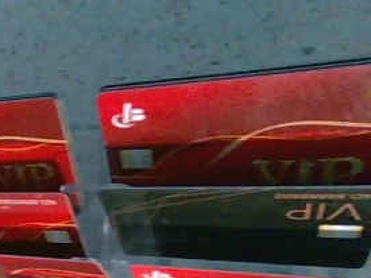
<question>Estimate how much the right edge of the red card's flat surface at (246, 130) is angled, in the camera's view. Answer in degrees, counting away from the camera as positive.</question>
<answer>-6</answer>
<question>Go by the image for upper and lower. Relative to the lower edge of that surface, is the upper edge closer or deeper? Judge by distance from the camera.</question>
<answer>Closer</answer>
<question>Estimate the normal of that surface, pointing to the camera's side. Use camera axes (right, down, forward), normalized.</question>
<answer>(-0.14, 0.60, -0.79)</answer>
